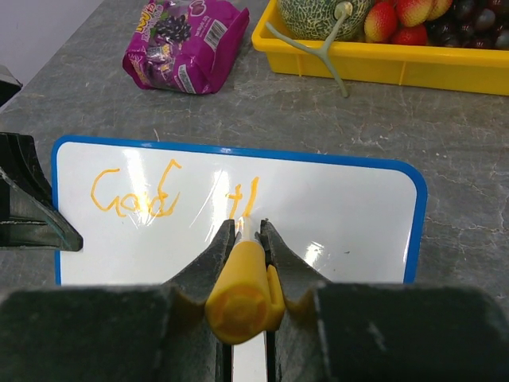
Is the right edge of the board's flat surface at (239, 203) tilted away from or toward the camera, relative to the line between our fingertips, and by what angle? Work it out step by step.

Normal (right, down, forward): [-0.31, 0.10, -0.94]
Line between the fingertips: [1.00, -0.01, 0.01]
Result: 19 degrees toward the camera

